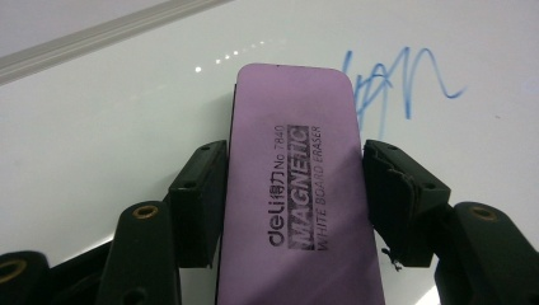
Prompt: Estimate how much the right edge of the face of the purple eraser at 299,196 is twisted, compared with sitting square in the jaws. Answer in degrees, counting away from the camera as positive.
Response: 3

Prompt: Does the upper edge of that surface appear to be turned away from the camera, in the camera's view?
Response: yes

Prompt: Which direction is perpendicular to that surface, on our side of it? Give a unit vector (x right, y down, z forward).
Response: (0.05, -0.44, -0.90)

